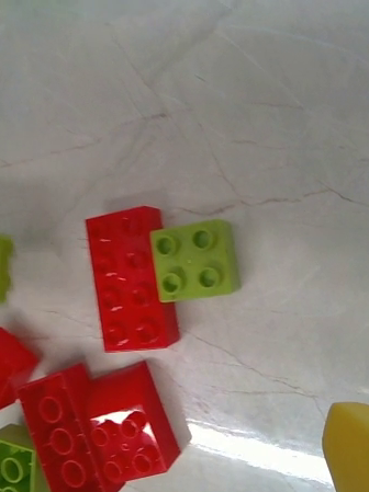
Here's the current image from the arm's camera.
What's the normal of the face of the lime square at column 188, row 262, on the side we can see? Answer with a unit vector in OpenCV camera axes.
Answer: x=-0.29, y=0.00, z=-0.96
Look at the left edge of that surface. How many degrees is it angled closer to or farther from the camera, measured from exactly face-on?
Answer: 16° farther
